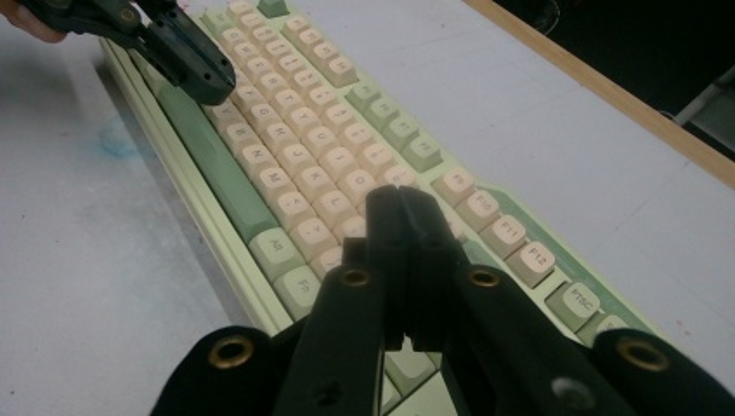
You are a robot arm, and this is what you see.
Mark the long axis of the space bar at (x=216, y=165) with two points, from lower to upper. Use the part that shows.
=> (x=260, y=235) and (x=166, y=85)
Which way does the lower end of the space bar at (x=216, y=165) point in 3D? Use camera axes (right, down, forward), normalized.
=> [0.58, 0.71, -0.40]
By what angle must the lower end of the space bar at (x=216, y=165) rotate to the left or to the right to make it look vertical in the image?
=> turn it 32 degrees left
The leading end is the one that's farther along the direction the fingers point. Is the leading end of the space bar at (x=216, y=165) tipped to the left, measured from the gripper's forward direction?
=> yes
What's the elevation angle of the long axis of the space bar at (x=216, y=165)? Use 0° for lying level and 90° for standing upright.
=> 0 degrees
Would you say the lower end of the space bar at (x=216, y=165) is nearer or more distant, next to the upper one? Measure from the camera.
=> nearer
